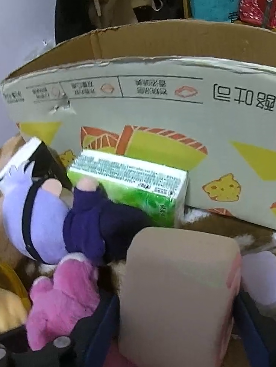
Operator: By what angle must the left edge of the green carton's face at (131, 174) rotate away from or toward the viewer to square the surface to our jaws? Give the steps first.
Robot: Normal (right, down, forward): x=-0.10, y=-0.61, z=-0.78
Line between the fingertips: x=0.99, y=-0.02, z=-0.16
Result: turn it away from the viewer by 2 degrees
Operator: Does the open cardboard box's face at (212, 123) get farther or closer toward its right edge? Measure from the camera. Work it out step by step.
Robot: Normal (right, down, forward): x=-0.41, y=0.74, z=-0.54
Result: closer
